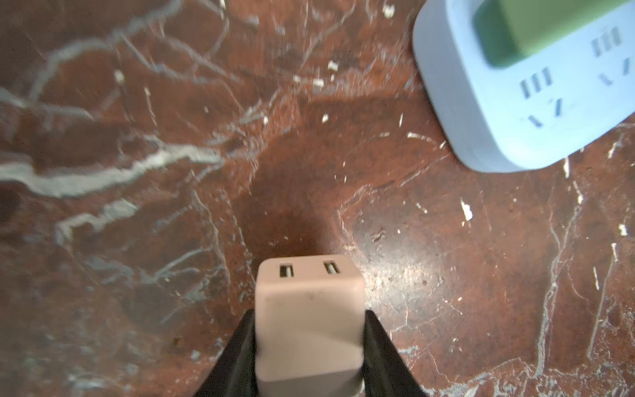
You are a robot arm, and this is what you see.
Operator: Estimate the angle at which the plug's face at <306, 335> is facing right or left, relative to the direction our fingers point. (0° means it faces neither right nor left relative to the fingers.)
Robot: Right by 7°.
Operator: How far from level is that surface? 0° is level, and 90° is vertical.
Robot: 1°.
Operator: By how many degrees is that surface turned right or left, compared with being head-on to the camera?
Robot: Right by 6°.
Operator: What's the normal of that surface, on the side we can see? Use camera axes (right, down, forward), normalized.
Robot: (0.13, 0.04, -0.99)
